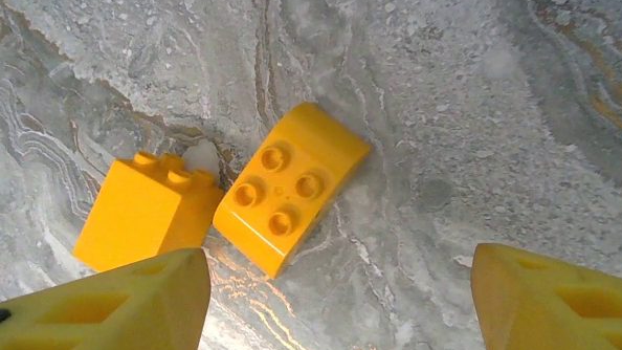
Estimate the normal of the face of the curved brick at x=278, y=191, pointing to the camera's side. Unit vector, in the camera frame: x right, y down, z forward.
x=-0.23, y=-0.06, z=-0.97
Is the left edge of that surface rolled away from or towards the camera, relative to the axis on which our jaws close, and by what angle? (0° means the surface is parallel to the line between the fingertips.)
9 degrees away
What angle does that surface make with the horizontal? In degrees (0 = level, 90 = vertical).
5 degrees
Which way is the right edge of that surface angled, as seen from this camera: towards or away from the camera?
towards
